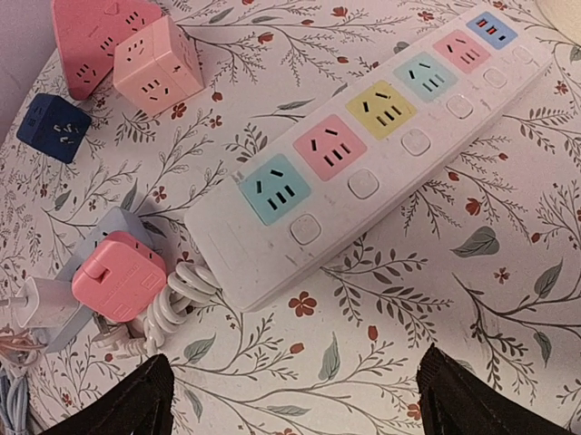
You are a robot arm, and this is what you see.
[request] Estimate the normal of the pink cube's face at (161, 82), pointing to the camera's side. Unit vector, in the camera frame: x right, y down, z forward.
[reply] x=0.31, y=0.91, z=-0.28
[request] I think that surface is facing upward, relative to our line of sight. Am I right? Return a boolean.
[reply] false
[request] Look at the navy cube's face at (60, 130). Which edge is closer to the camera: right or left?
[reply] left
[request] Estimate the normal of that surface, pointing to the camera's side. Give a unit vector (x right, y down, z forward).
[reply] x=0.89, y=0.36, z=-0.29
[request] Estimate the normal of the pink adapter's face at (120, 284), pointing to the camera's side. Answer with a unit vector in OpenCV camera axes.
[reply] x=0.40, y=0.44, z=-0.80
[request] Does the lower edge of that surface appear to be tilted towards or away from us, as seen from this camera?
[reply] away
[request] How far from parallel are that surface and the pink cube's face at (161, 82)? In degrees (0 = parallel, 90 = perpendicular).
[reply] 42°
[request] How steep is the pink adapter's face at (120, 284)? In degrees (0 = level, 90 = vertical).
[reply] 55°
